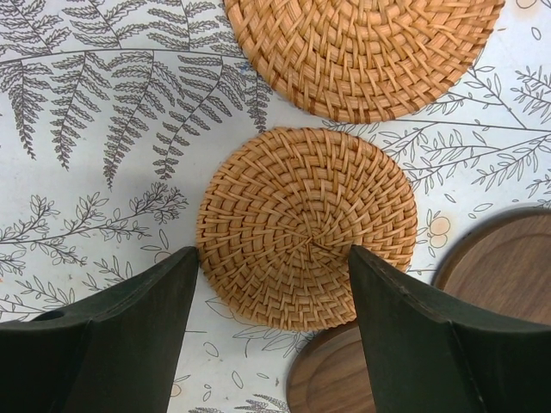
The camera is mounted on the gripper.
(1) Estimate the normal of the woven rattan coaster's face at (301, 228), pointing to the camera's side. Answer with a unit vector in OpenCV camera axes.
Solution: x=0.07, y=0.28, z=-0.96
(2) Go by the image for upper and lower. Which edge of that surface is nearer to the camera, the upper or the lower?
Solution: upper
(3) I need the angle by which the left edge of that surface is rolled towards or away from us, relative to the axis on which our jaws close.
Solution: towards by 4°
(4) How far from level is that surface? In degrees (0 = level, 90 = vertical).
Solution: 3°
